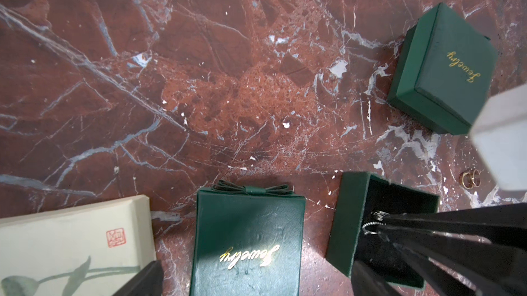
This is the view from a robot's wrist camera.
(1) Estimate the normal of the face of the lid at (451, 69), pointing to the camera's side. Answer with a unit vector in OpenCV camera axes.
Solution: [0.26, -0.10, -0.96]
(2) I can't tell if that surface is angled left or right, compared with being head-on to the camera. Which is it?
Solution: right
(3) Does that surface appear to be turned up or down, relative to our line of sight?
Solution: up
